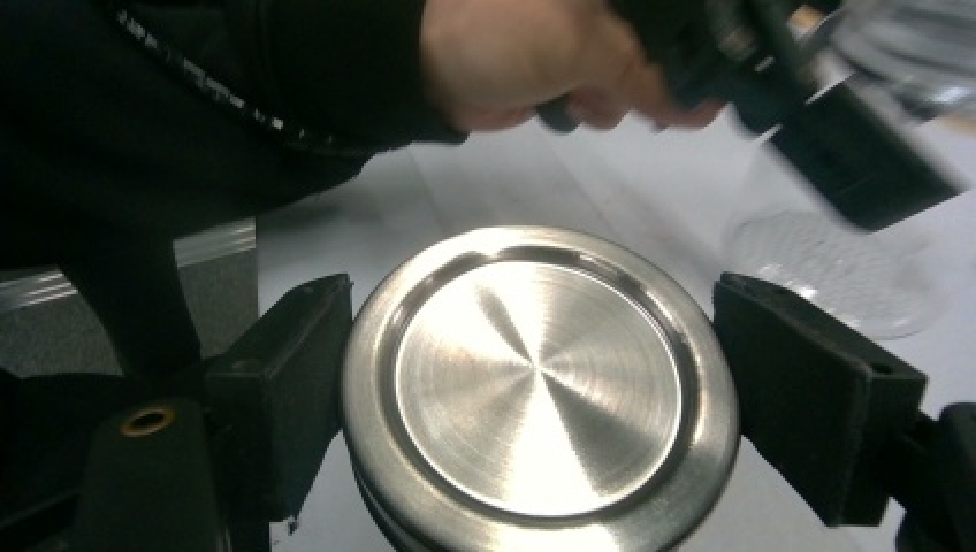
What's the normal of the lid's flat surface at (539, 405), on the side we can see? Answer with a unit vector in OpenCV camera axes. [0.03, -0.59, -0.81]
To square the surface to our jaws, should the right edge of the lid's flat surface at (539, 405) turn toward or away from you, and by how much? turn it 1° toward me
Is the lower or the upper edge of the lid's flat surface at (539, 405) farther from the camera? the upper edge
